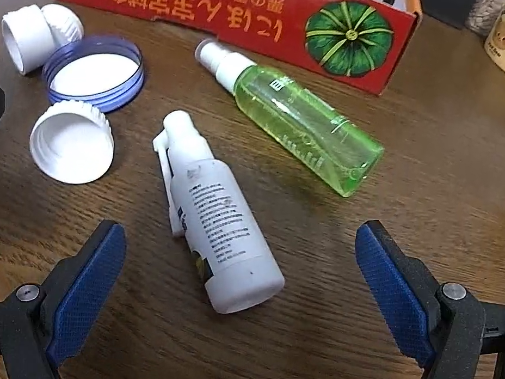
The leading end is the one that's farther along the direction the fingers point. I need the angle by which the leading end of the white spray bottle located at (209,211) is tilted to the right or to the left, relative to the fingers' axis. 26° left
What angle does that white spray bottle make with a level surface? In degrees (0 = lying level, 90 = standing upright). 4°
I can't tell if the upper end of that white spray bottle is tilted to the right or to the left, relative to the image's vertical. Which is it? left
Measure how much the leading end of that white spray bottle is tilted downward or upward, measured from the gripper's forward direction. 30° up
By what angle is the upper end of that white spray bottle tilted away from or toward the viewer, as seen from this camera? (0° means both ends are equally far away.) 34° away
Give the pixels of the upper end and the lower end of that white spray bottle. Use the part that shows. (169,113) and (252,306)
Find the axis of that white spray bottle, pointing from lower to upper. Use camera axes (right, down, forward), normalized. x=-0.41, y=-0.75, z=0.51
